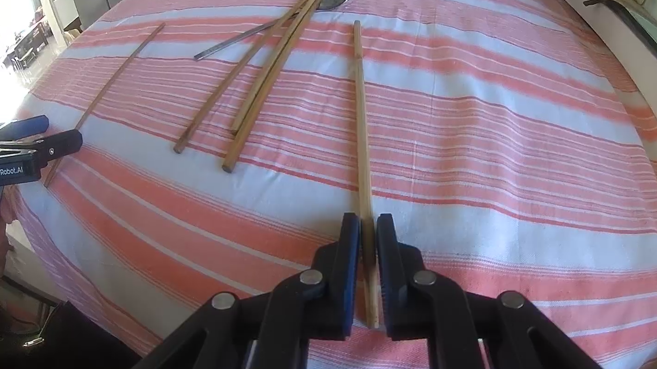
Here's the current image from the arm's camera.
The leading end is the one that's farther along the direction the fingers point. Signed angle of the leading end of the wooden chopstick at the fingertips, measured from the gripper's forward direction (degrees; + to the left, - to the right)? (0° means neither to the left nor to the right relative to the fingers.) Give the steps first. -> Ends: upper (x=356, y=21); lower (x=374, y=327)
Axis, lower to upper (right, down, forward): (0.03, -0.85, 0.53)
Fingers: (0.12, -0.38, 0.92)
Result: 3
